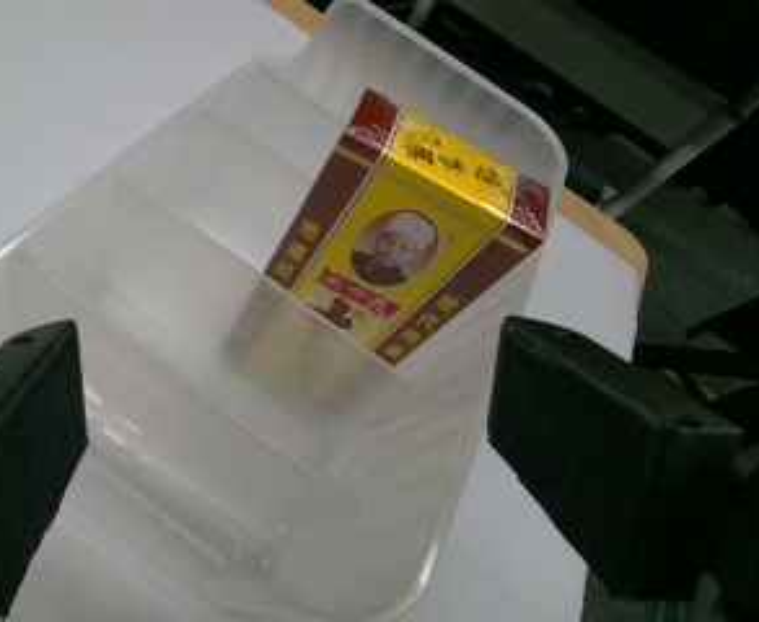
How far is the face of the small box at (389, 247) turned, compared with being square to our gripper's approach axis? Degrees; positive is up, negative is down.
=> -32
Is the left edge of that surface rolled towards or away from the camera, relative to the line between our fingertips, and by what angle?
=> 22° away
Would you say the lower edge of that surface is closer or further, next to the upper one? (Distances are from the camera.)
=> further
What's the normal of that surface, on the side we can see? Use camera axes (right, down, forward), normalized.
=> [-0.21, 0.71, -0.67]
